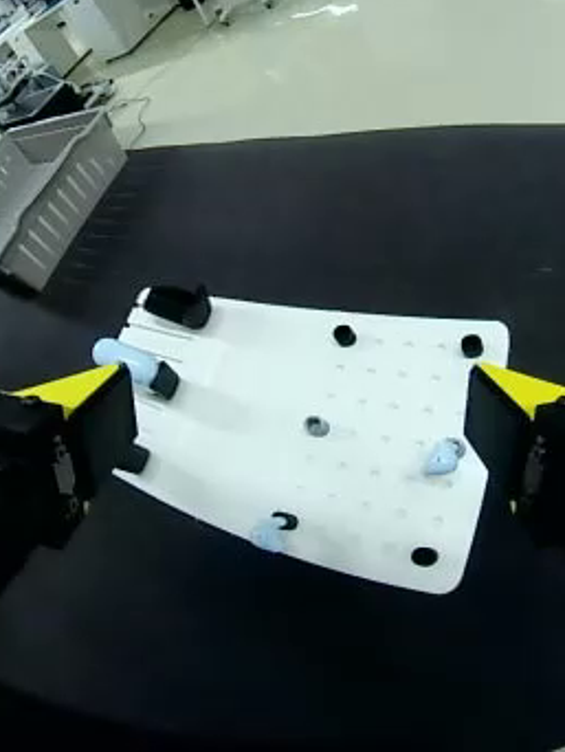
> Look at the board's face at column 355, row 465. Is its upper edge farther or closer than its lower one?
Farther.
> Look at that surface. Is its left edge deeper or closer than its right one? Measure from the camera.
Deeper.
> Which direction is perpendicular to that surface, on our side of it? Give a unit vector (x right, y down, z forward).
x=-0.42, y=-0.36, z=-0.83
